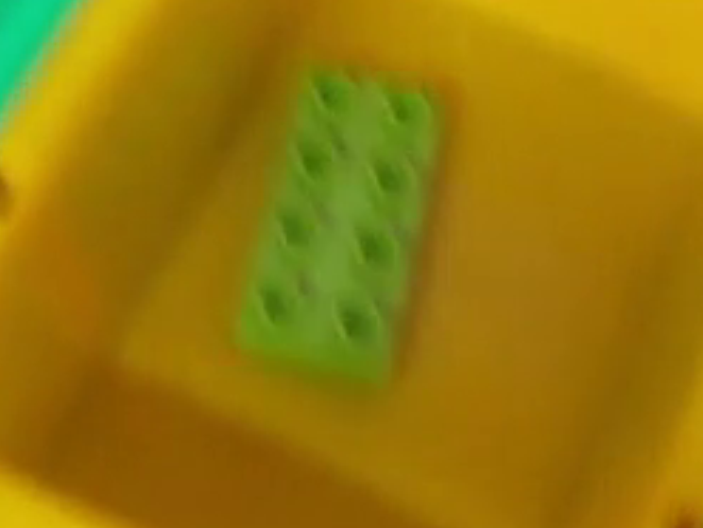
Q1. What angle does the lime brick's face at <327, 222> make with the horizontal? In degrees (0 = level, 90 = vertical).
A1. 1 degree

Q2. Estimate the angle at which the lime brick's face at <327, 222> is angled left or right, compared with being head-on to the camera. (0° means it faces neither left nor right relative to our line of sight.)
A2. right by 3 degrees

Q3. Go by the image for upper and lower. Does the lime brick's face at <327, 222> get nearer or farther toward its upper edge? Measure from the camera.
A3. farther

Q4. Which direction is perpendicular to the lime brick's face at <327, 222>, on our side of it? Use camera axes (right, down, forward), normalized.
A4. [0.06, -0.35, -0.93]

